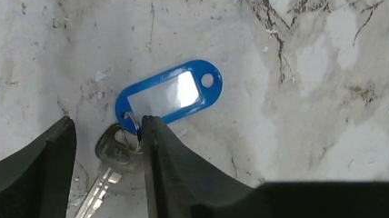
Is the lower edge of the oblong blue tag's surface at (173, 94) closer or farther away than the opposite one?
Farther away.
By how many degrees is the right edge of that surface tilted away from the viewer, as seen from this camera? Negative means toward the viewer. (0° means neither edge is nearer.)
9
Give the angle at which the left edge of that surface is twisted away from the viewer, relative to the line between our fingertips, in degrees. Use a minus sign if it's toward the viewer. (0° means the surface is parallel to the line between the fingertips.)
-1
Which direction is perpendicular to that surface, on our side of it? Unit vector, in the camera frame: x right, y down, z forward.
x=0.21, y=0.26, z=-0.94
